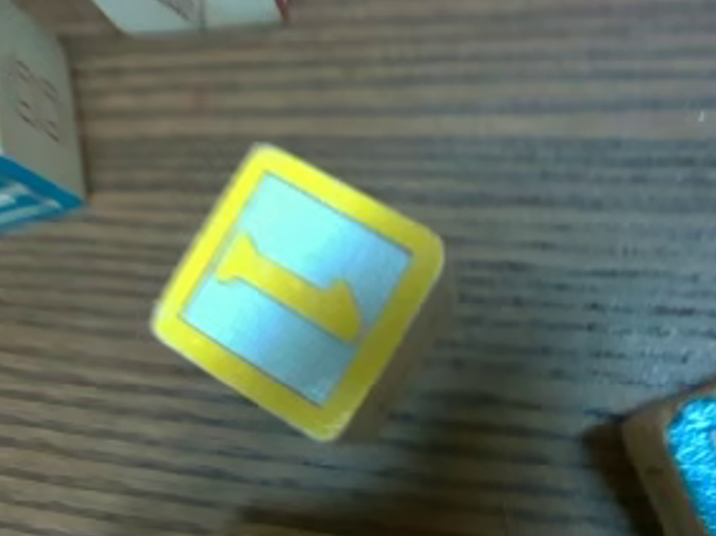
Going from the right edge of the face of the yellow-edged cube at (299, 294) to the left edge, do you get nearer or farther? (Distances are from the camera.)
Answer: farther
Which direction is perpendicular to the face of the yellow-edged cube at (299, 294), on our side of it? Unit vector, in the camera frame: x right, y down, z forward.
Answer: x=-0.15, y=-0.19, z=-0.97
